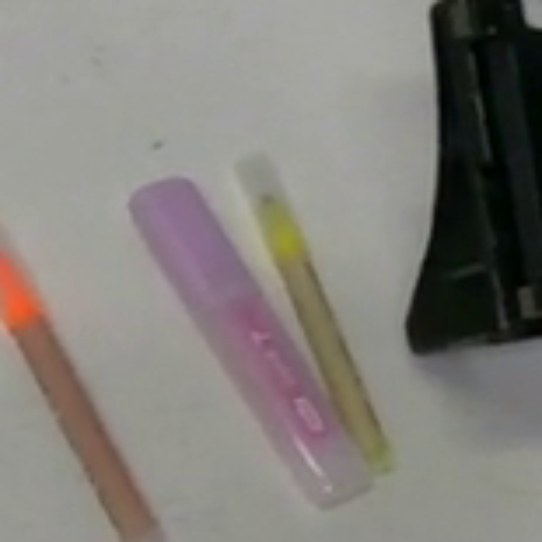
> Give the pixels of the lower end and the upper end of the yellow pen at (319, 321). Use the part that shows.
(382, 474) and (250, 157)
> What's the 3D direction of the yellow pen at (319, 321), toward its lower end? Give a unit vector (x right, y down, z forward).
x=0.31, y=0.82, z=-0.47
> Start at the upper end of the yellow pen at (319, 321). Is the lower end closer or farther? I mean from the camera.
closer
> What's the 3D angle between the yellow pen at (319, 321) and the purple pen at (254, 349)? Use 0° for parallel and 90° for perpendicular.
13°
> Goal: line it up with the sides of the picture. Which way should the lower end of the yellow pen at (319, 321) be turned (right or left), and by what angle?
turn it 23° left
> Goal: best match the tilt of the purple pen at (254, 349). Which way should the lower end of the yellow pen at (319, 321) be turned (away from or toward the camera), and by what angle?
turn it 9° away from the camera
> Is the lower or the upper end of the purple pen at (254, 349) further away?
upper
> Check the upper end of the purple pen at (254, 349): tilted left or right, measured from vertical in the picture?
left
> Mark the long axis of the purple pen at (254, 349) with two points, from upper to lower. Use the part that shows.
(152, 184) and (348, 500)
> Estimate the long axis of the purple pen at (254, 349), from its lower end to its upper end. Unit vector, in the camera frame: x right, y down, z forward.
x=-0.48, y=-0.81, z=0.32
